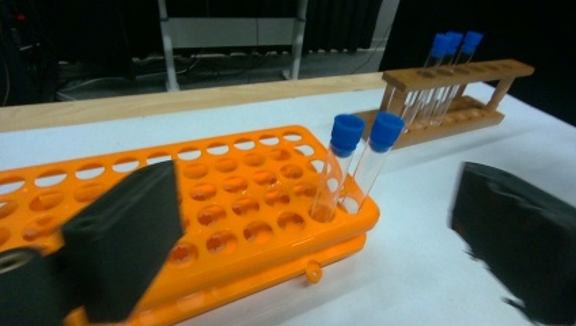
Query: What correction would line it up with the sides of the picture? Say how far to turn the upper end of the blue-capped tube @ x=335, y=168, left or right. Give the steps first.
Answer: Ends: upper x=352, y=115; lower x=319, y=221
Result: Turn it 17° left.
